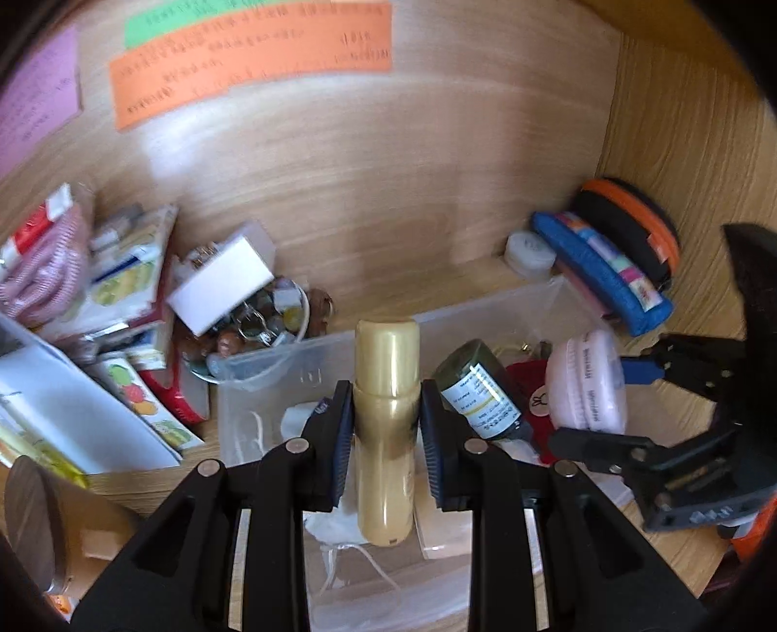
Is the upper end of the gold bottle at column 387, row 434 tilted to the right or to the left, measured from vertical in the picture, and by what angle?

1° to the right

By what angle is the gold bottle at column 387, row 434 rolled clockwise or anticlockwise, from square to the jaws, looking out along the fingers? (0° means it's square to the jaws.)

0°

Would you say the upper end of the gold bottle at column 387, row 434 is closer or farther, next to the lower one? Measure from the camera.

Closer

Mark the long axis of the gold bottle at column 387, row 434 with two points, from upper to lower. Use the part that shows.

column 389, row 319 and column 385, row 546

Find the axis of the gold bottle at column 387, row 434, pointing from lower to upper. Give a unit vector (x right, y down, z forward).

(0.02, -0.99, -0.11)

